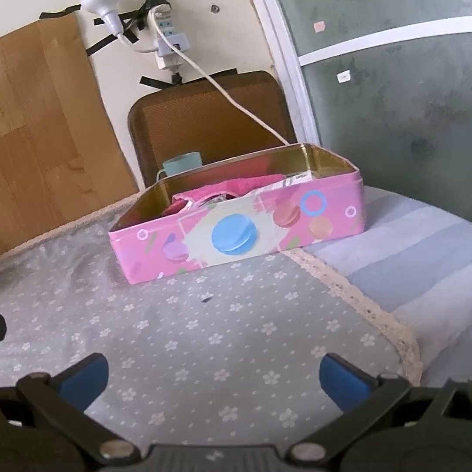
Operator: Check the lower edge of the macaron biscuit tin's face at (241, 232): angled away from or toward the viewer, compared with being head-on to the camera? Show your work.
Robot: Normal (right, down, forward): (-0.03, 0.35, -0.93)
Result: away from the viewer
